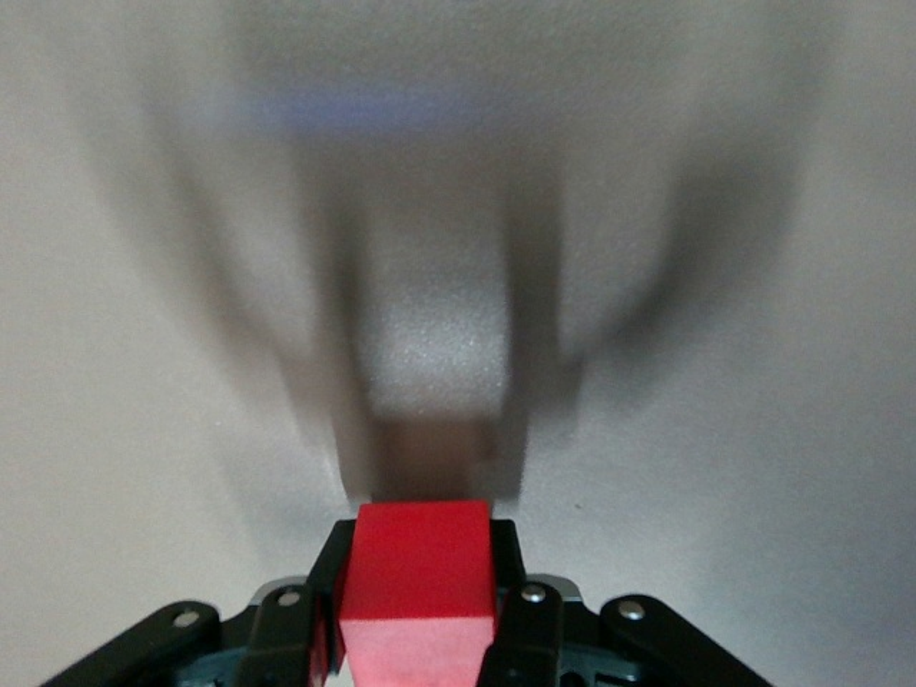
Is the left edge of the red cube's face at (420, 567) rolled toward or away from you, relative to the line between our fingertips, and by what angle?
0°
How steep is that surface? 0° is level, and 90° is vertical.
88°
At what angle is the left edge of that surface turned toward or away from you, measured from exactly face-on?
4° away
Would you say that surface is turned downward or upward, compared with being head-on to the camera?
Up
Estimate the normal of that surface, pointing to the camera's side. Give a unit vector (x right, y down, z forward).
x=-0.01, y=-0.85, z=-0.53
